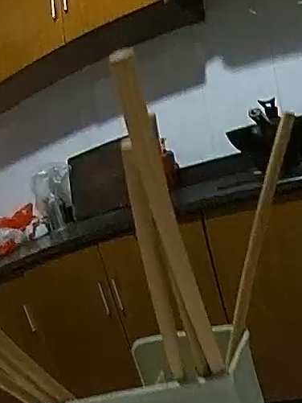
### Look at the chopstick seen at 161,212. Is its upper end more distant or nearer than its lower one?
nearer

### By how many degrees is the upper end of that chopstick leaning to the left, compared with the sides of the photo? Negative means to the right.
16

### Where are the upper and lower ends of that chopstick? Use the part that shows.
121,49 and 216,373

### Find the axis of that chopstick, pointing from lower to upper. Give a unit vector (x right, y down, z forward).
[-0.28, -0.81, -0.52]

